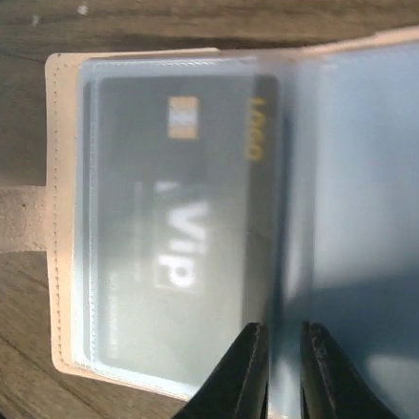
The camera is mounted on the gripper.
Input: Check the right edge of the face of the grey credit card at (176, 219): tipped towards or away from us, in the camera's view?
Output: towards
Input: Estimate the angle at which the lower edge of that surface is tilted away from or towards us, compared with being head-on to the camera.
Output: 7 degrees away
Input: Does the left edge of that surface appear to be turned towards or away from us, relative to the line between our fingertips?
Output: away
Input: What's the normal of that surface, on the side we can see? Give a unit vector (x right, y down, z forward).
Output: x=-0.57, y=0.07, z=-0.82
